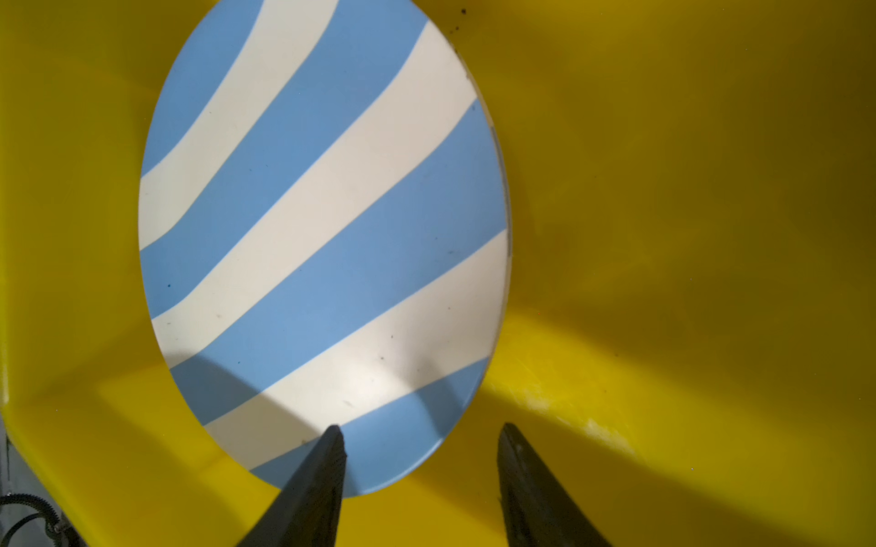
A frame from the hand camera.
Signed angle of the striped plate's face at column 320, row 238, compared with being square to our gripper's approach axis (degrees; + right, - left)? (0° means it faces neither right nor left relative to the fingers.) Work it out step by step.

Normal (right, down, forward): [-0.36, 0.11, -0.93]
Fingers: [-0.06, -0.47, 0.88]
Result: -27

